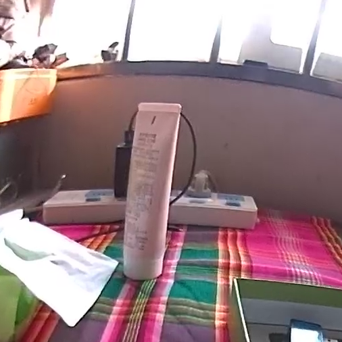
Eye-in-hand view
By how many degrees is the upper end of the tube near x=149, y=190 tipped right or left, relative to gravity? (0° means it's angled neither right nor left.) 3° right
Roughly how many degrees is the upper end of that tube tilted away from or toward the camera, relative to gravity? 2° away from the camera
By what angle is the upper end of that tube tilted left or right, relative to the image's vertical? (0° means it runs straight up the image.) 8° right
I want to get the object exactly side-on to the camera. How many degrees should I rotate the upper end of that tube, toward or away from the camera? turn it 11° away from the camera
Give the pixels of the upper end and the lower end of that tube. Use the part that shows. x=163, y=102 and x=139, y=279
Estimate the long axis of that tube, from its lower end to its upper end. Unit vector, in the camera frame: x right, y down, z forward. [0.12, -0.98, -0.14]
